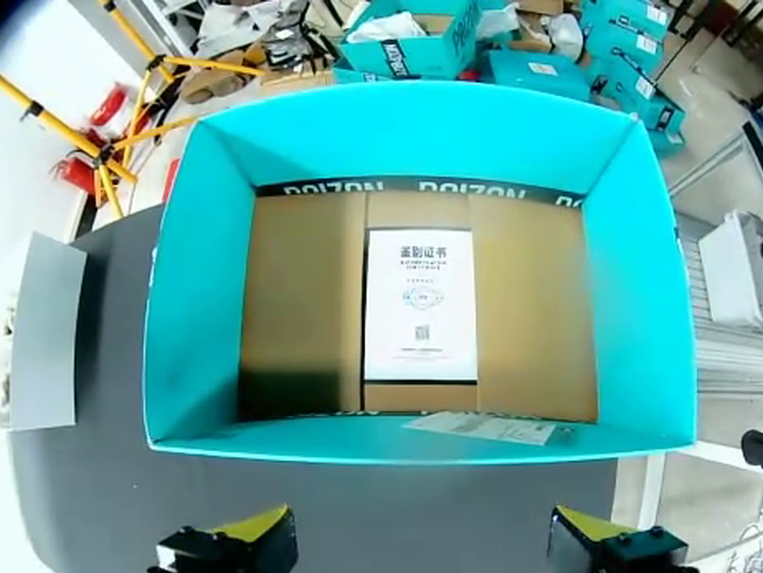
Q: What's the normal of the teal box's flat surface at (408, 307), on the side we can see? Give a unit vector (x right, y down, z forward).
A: (-0.12, -0.28, -0.95)
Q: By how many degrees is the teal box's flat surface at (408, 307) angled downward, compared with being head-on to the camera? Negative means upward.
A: -13
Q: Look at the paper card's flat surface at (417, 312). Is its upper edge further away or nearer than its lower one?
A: Further away
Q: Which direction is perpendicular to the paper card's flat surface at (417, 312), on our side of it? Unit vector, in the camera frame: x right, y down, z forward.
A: (-0.12, -0.28, -0.95)
